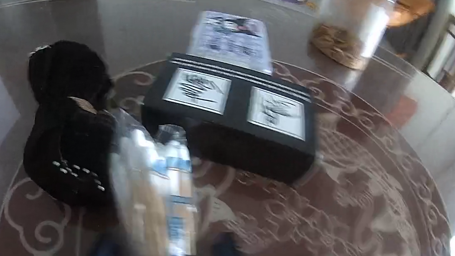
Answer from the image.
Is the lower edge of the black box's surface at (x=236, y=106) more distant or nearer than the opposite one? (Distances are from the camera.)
nearer
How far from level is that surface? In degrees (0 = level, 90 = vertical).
3°
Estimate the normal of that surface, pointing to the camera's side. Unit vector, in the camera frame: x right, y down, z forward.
x=0.19, y=-0.63, z=-0.75
